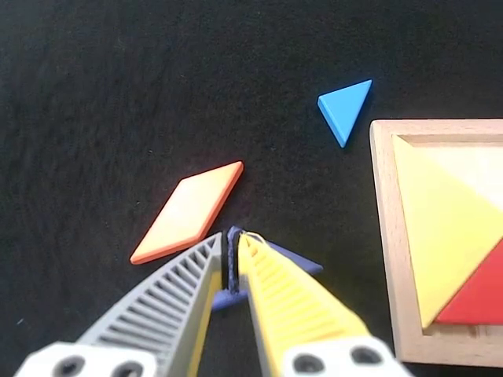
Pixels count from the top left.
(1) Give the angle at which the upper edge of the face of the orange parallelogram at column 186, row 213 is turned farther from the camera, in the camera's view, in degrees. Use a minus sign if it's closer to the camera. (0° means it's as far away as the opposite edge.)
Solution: 24
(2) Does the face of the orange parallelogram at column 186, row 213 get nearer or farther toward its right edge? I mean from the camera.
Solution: Nearer
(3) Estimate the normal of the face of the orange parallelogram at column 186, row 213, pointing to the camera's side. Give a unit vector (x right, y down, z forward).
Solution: [-0.14, -0.44, -0.88]
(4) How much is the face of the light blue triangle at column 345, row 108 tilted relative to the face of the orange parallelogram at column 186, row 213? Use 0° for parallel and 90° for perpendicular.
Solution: 6 degrees
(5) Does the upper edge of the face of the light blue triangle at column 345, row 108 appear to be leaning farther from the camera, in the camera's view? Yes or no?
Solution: Yes
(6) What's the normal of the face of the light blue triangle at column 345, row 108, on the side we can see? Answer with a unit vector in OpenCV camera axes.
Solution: [-0.05, -0.43, -0.90]
